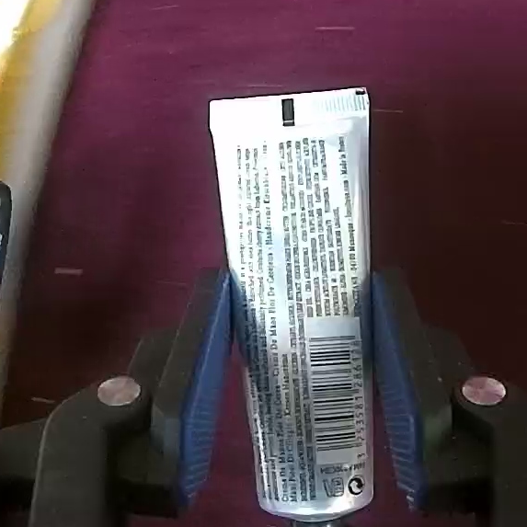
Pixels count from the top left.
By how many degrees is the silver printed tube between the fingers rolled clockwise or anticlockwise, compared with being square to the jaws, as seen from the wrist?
6 deg anticlockwise.
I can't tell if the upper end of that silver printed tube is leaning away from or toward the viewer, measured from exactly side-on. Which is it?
Toward.
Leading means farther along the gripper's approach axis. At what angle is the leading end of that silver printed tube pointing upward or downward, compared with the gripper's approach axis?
68 deg up.
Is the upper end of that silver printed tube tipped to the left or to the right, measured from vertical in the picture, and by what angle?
5 deg left.
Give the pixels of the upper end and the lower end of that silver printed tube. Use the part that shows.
279,93 and 321,525
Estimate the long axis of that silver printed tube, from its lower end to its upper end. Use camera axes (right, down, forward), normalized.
[-0.09, -0.99, -0.09]
